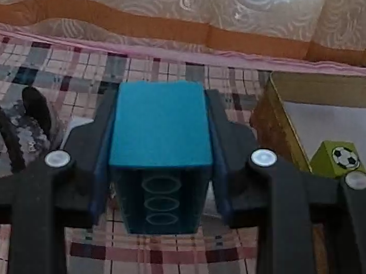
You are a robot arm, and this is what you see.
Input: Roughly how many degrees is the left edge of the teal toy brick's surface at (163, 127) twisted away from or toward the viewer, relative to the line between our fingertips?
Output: Away by 3 degrees
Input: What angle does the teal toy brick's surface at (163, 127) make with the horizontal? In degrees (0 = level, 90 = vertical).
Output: 12 degrees
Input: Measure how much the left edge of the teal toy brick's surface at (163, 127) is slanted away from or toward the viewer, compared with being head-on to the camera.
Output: Away by 3 degrees
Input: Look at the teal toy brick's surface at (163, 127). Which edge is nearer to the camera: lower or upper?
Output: Lower
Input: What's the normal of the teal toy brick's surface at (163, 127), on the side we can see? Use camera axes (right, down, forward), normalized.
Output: x=0.01, y=-0.59, z=-0.81
